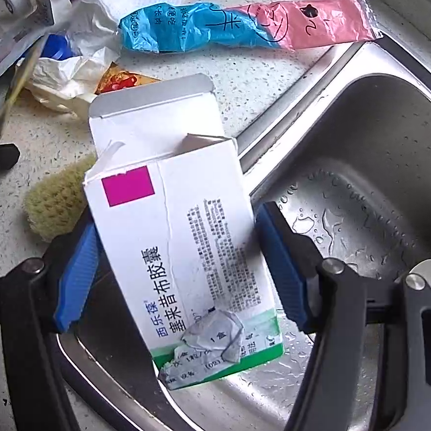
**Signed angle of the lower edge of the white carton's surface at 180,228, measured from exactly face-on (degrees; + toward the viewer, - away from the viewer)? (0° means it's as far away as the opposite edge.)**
-17

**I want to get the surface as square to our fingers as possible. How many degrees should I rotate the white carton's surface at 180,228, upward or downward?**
Turn it 16 degrees down

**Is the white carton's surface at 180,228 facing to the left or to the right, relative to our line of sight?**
Right

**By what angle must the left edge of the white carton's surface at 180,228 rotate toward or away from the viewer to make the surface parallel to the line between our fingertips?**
Turn it 8 degrees away from the viewer

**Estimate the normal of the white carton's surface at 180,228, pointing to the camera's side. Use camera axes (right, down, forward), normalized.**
x=0.25, y=0.25, z=-0.93

